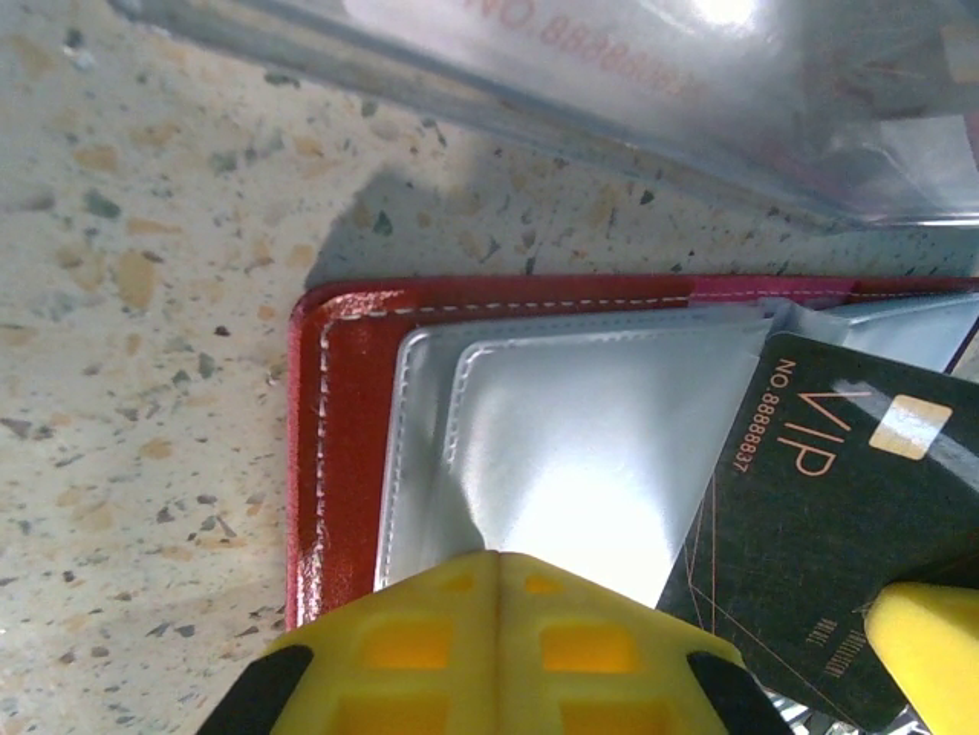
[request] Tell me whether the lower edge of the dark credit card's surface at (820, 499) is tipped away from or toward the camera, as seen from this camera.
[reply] Away from the camera
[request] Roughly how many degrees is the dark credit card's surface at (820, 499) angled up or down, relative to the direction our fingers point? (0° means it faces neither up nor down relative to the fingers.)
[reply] Down by 2 deg
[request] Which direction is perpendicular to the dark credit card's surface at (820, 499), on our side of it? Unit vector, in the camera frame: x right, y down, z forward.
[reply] (-0.27, 0.47, -0.84)
